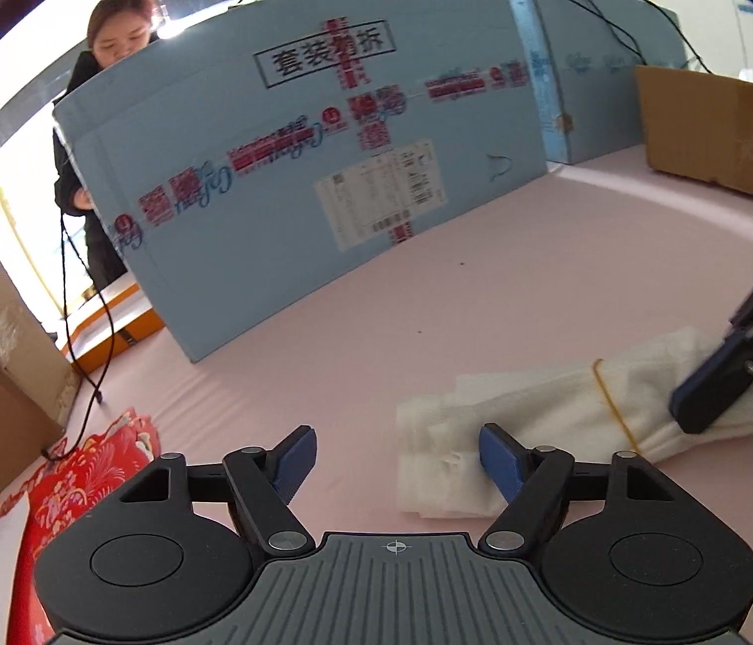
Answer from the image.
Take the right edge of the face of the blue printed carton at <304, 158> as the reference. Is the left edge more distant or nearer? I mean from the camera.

nearer

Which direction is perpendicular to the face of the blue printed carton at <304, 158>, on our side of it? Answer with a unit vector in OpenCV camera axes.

[0.43, 0.38, -0.82]

